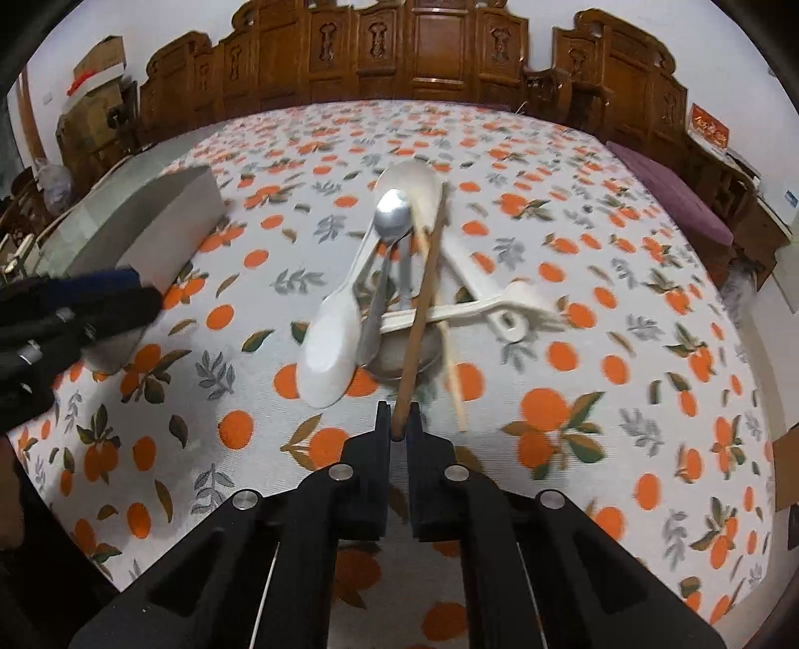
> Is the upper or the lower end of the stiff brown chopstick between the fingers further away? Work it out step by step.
Ends: lower (394, 440); upper (446, 184)
Axis, upper to lower (right, down, forward): x=-0.20, y=0.77, z=-0.60
Result: the upper end
